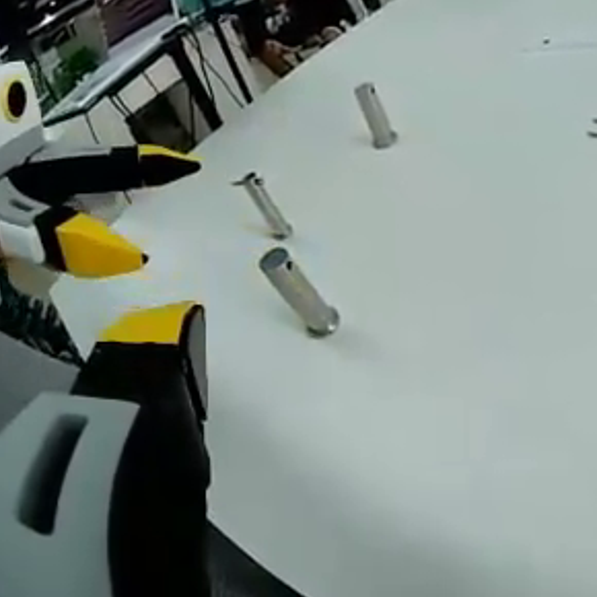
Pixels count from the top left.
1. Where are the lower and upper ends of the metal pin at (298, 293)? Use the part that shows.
(332, 332) and (266, 252)
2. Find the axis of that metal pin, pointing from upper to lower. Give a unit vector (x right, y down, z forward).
x=0.49, y=0.61, z=0.62
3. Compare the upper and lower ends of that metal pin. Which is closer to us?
Upper
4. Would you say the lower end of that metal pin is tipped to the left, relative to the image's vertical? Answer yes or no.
No
